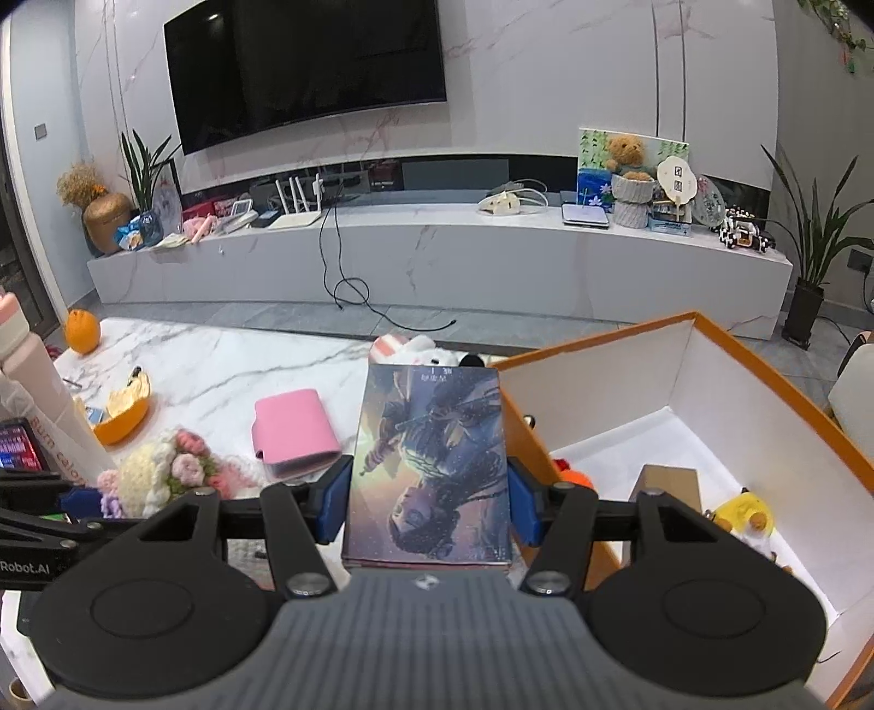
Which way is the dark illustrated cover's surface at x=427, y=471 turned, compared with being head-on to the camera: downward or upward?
Up.
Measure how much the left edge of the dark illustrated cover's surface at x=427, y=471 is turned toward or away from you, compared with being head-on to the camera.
Toward by 1 deg.
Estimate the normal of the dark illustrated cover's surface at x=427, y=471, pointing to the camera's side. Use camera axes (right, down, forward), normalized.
(0.03, -0.69, -0.73)
